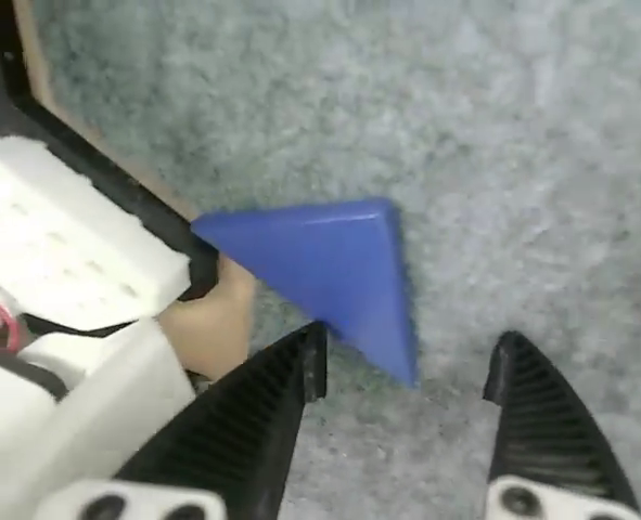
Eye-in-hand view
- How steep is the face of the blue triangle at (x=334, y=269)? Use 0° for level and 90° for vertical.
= 3 degrees
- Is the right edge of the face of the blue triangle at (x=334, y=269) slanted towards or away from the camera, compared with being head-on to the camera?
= Towards
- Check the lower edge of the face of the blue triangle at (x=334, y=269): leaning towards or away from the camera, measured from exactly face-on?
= Away
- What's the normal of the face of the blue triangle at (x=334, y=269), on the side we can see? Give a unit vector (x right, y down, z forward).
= x=-0.37, y=0.51, z=-0.78
